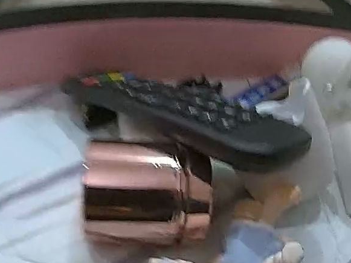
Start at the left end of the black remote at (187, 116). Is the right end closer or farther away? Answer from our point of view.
closer
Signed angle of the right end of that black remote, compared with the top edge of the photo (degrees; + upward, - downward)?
-20
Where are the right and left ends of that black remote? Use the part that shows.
(305, 161) and (67, 75)
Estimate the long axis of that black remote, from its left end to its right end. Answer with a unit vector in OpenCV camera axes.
(0.75, 0.30, -0.60)
